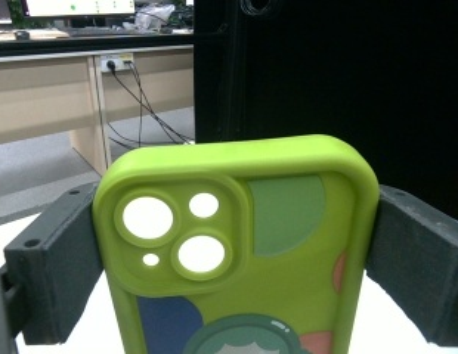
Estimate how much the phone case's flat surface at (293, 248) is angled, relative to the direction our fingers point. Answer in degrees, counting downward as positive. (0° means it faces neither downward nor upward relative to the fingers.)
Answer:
1
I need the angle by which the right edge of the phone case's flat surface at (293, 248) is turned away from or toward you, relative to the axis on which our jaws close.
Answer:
3° away from me
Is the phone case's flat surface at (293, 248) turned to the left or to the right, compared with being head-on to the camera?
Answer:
to the right
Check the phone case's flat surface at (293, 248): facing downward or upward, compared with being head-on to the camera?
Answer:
downward
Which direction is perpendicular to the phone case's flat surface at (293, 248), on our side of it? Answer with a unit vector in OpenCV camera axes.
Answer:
x=0.12, y=0.31, z=-0.94
